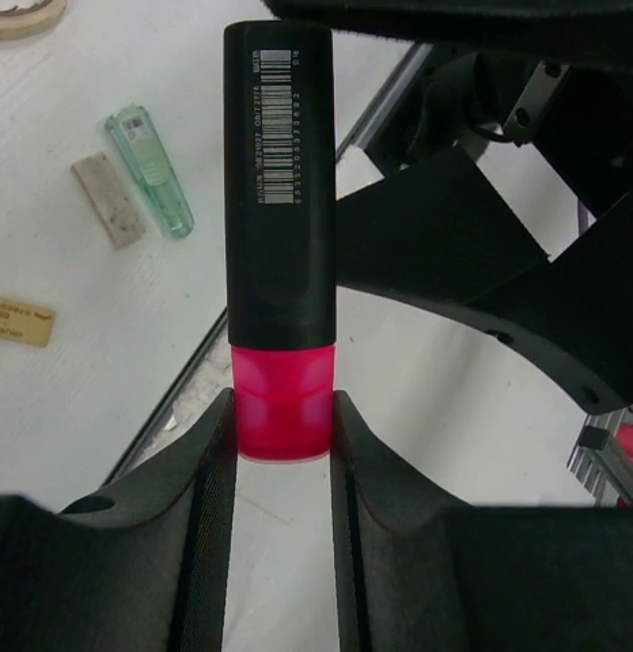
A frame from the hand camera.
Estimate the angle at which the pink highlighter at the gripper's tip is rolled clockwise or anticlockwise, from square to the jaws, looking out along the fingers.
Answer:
2° anticlockwise.
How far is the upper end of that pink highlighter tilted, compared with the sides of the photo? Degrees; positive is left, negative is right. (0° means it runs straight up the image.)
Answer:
2
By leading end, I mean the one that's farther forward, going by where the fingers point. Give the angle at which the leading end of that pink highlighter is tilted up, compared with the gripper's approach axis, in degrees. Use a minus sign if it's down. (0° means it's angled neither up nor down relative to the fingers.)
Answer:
55
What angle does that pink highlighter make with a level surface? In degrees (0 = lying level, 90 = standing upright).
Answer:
7°.
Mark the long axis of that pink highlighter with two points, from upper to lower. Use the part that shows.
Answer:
(x=274, y=22) and (x=287, y=461)
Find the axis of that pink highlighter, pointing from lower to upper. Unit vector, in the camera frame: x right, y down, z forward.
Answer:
[-0.01, -0.97, -0.23]
